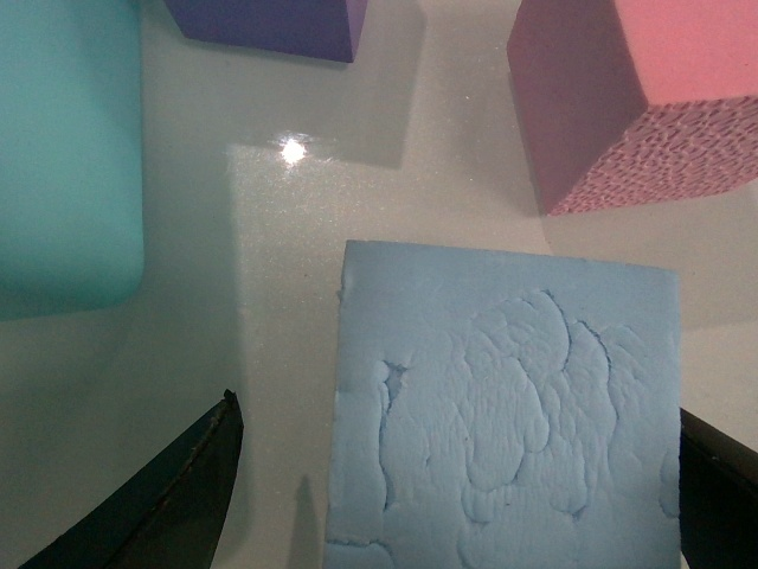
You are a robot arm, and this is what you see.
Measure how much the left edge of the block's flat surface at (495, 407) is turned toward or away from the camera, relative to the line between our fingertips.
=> Away from the camera by 1 deg
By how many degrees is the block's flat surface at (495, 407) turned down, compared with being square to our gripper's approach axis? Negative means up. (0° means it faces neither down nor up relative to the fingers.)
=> -41
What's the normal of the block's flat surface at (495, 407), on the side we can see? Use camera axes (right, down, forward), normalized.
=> x=0.00, y=-0.20, z=-0.98
